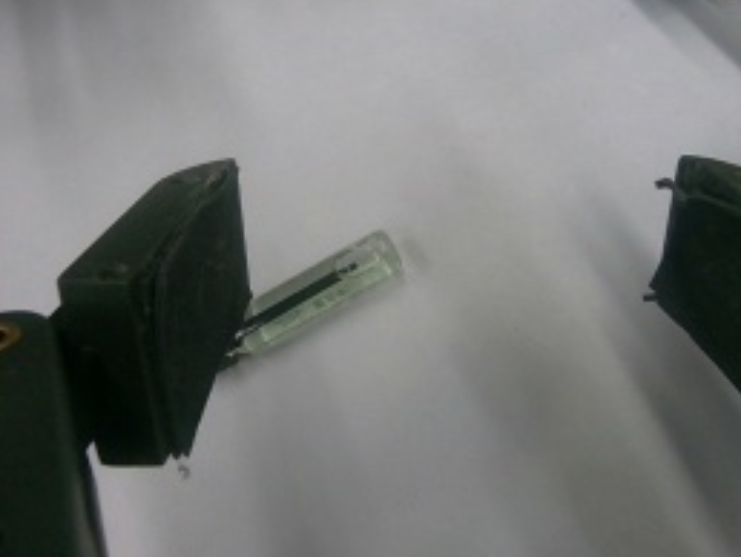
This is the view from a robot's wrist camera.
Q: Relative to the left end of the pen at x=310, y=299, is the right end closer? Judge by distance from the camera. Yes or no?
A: Yes
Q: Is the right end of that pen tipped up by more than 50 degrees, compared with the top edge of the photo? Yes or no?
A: No
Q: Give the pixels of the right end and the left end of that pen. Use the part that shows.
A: x=396, y=246 and x=219, y=356
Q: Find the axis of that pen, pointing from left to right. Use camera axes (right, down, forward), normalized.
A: x=0.84, y=-0.51, z=-0.20
